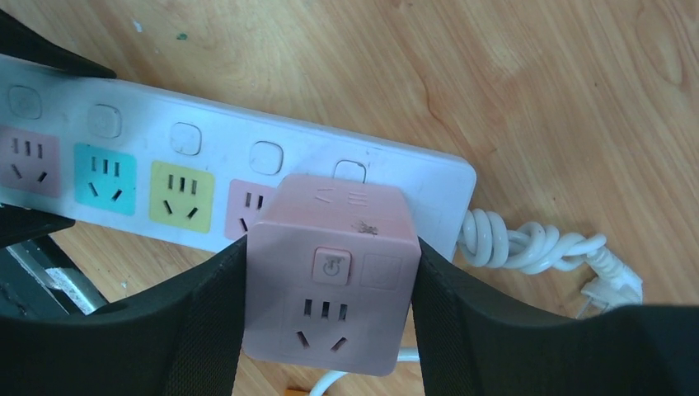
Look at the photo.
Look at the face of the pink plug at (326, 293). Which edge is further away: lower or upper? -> Lower
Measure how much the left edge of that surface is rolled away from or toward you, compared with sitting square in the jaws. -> Away by 1 degree
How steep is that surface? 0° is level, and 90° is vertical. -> 3 degrees
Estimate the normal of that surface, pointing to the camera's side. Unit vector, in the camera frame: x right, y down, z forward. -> x=-0.01, y=0.23, z=-0.97
